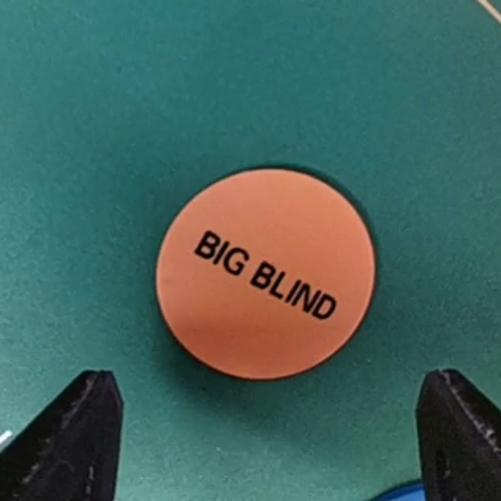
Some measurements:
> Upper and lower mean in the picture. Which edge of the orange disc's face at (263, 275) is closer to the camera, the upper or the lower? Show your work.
Normal (right, down, forward): [0.13, 0.22, -0.97]
Result: the upper edge
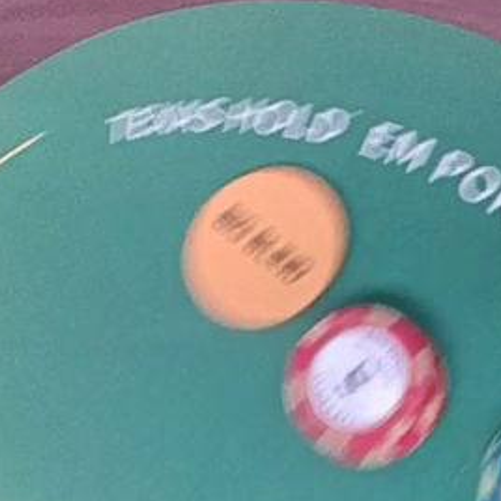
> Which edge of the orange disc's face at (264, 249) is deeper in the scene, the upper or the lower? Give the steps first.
Normal (right, down, forward): [-0.36, -0.24, -0.90]
Result: the upper edge
